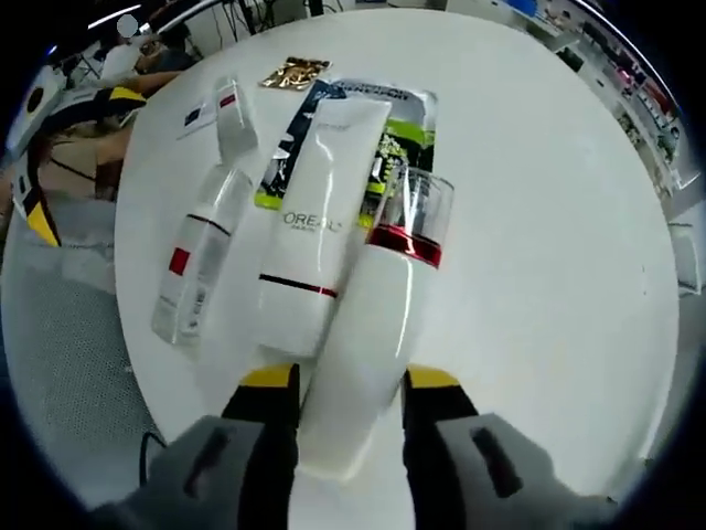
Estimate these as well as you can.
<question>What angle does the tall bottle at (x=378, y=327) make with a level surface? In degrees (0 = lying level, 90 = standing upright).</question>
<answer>0°</answer>
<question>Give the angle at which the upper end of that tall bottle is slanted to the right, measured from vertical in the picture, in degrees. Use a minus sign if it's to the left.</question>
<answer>21</answer>
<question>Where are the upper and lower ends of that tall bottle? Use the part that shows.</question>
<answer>(x=428, y=171) and (x=312, y=474)</answer>
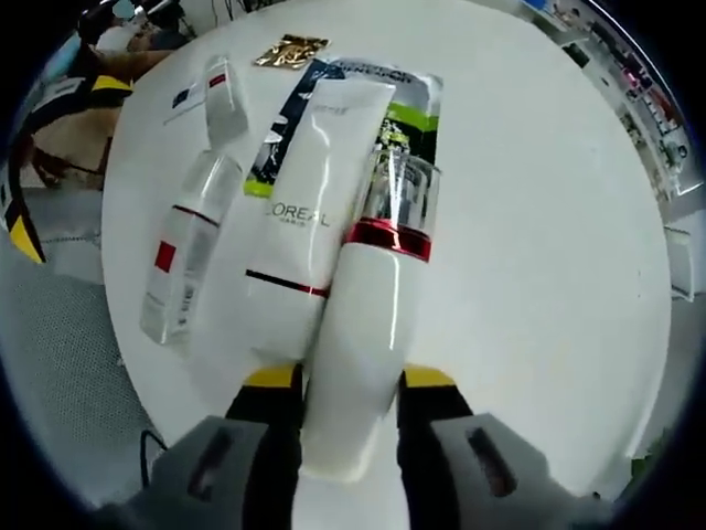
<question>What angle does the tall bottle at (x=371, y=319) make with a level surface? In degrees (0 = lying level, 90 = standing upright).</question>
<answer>1°</answer>
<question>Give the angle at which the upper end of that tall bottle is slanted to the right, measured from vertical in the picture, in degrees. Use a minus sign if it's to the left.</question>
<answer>16</answer>
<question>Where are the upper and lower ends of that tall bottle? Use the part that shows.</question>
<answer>(x=412, y=155) and (x=317, y=477)</answer>
